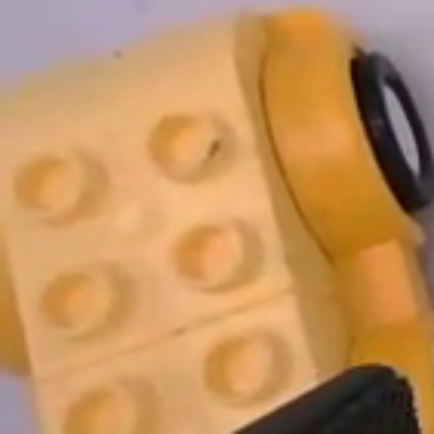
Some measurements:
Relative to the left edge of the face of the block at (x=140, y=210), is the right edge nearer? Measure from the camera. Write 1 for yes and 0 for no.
1
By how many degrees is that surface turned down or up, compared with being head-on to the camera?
up by 11 deg
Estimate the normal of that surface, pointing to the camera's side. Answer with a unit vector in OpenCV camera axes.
[-0.32, -0.17, -0.93]
